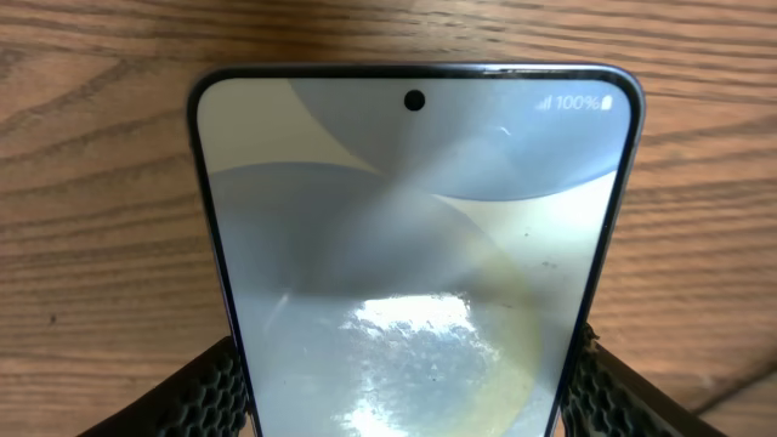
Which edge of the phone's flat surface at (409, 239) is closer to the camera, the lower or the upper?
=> upper
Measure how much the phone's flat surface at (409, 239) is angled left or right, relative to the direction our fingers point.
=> 1 deg right
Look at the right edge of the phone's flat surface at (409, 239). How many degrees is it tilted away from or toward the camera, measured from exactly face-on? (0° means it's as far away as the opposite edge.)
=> 4 deg away
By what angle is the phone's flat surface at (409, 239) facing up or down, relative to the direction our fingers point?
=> 4 deg up
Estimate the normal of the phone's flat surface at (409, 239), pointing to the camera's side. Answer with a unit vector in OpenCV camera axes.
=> x=0.01, y=0.38, z=-0.93
